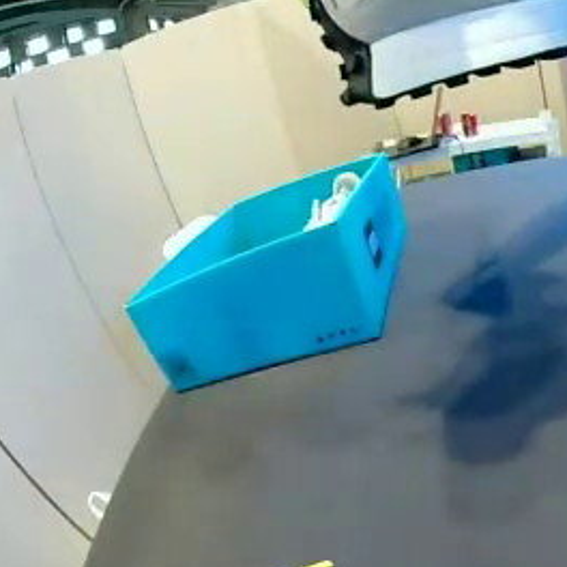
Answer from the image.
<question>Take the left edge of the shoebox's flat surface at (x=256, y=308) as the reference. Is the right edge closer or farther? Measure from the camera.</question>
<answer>closer</answer>
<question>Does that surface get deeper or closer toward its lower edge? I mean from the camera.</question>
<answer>deeper</answer>
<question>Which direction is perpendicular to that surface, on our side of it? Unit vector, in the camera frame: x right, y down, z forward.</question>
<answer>(-0.27, 0.47, -0.84)</answer>
